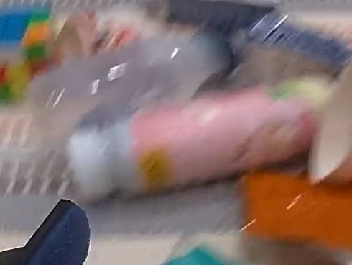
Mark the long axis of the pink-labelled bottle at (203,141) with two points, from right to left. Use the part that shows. (336,108) and (69,172)
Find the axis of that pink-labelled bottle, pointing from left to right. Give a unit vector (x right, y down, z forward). [0.97, -0.22, 0.10]
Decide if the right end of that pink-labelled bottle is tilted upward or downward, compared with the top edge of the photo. upward
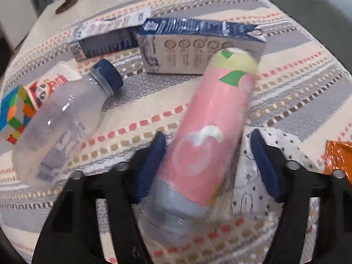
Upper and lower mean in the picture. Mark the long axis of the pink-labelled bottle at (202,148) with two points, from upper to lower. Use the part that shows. (242,50) and (157,242)
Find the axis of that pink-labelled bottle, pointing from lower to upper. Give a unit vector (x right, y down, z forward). [0.44, -0.89, 0.14]
